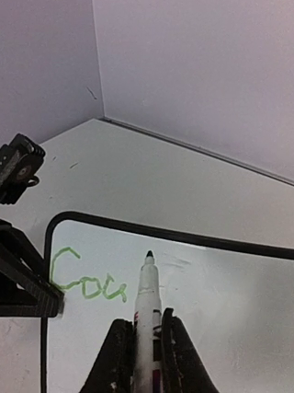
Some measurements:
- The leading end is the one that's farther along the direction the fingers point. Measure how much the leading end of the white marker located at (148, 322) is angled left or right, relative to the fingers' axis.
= 1° right.
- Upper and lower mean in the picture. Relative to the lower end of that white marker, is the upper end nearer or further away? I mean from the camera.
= Further away.
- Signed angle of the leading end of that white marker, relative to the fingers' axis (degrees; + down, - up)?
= 14
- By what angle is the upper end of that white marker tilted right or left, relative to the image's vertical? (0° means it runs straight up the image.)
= 1° right.
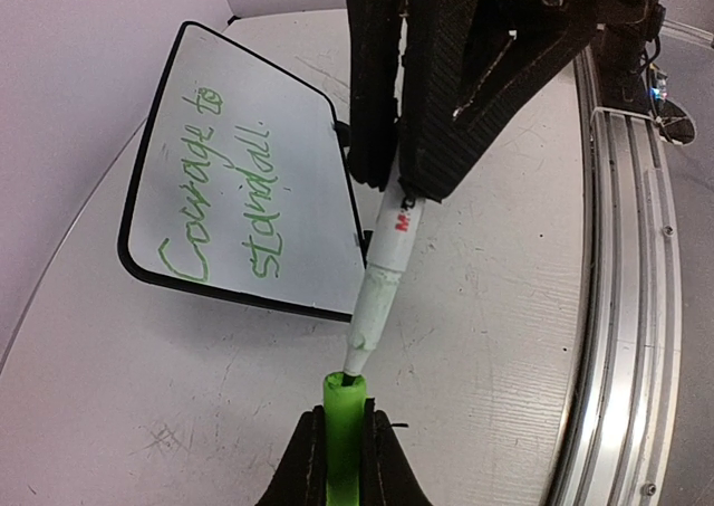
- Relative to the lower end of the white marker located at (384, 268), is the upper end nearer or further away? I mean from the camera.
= Nearer.
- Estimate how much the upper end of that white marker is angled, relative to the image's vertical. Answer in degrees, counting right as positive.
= 15
